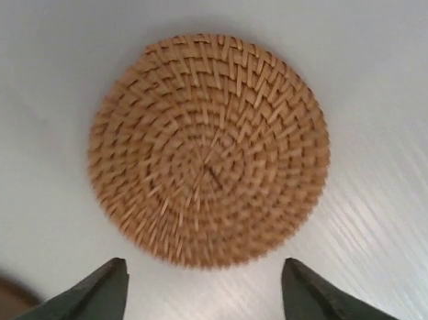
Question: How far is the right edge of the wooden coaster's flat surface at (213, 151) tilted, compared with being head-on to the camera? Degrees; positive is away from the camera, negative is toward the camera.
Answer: -1

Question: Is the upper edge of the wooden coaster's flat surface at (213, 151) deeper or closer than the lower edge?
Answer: Closer.

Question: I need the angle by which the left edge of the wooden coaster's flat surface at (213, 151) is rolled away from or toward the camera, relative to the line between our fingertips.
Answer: Away from the camera by 1°.

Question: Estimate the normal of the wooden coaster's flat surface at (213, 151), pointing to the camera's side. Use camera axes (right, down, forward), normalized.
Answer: x=-0.01, y=0.32, z=-0.95

